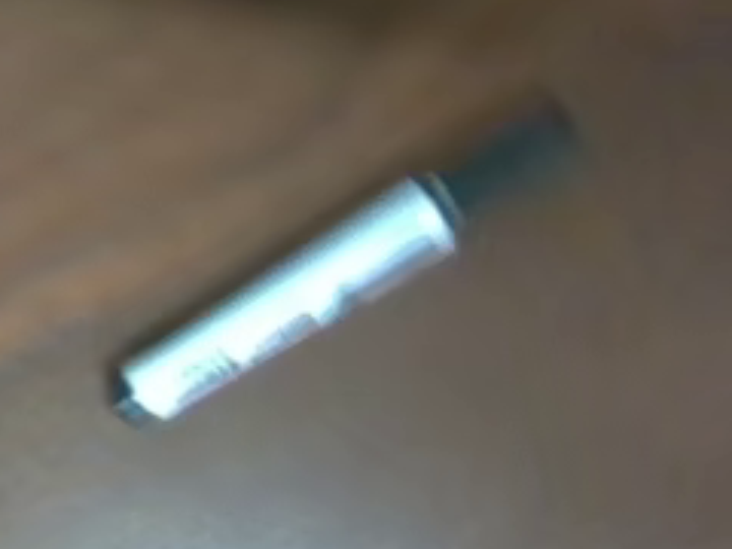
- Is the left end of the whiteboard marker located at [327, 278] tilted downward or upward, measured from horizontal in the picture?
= Downward
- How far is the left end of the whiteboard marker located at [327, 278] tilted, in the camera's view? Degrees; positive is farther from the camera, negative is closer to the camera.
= -6
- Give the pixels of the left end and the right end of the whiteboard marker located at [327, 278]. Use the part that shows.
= [118, 411] and [570, 122]
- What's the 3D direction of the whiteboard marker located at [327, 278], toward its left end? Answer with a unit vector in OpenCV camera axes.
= (-0.82, 0.57, -0.13)
